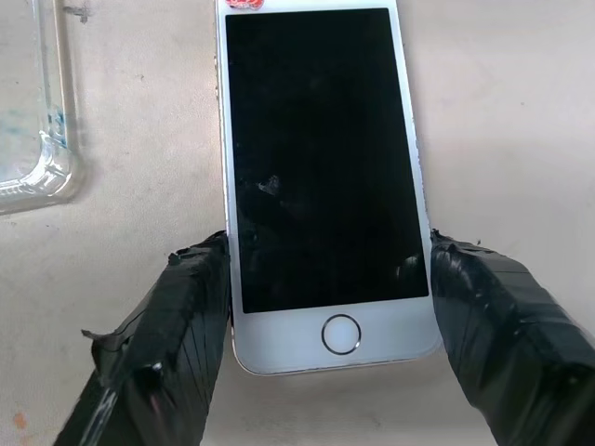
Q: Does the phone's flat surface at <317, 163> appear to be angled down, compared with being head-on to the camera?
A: no
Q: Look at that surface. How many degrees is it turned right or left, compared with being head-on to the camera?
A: 8° right
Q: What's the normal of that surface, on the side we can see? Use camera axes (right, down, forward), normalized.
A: [0.07, -0.13, -0.99]
